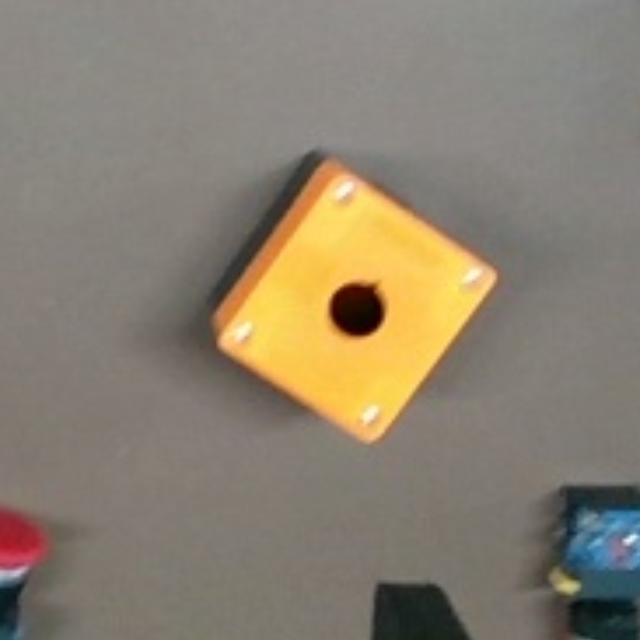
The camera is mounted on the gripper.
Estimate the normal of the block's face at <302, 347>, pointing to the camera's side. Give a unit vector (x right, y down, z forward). (0.14, 0.28, -0.95)
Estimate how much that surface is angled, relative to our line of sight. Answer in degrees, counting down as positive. 18
